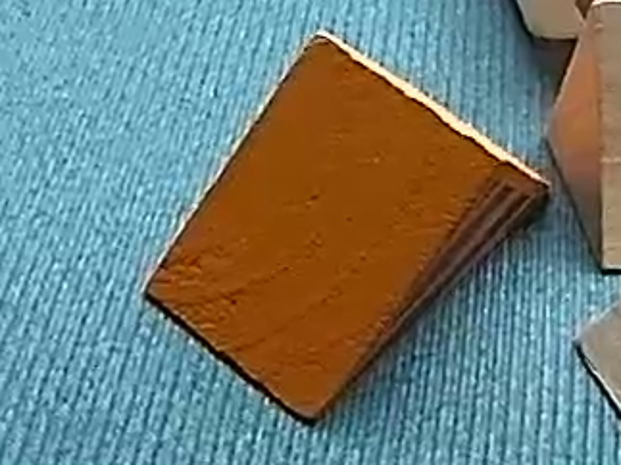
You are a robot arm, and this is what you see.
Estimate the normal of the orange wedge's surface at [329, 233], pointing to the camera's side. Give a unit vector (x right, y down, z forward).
(-0.28, -0.01, -0.96)
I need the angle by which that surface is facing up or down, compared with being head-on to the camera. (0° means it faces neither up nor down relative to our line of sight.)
Up by 1°.
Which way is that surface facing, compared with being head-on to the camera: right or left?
Left.
